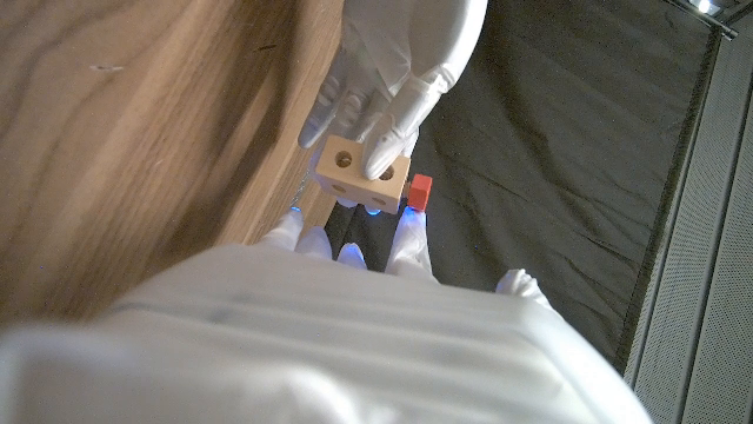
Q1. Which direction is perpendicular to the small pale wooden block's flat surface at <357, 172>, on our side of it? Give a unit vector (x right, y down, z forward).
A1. [-0.02, -0.24, -0.97]

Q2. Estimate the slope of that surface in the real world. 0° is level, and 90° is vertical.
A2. 86 deg

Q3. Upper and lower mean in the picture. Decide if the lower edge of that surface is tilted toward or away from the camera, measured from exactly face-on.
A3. toward

